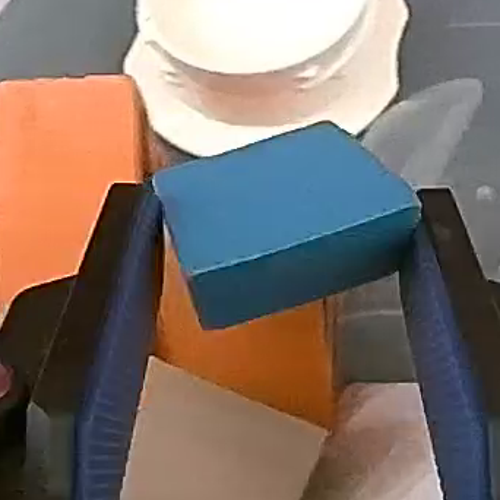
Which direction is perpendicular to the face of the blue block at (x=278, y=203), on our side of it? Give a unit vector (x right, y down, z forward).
x=-0.16, y=-0.72, z=-0.67
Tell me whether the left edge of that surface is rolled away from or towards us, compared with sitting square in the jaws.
away from us
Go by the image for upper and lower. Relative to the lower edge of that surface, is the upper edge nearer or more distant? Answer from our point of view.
more distant
